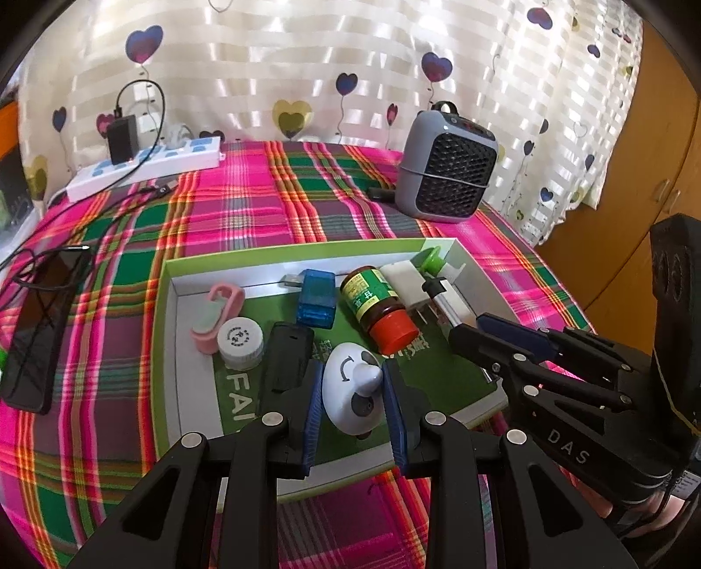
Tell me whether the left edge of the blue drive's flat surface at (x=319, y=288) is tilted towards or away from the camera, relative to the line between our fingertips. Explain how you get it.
Normal (right, down, forward): x=0.23, y=-0.87, z=-0.45
Line between the fingertips: x=1.00, y=0.01, z=0.02
Result: Towards.

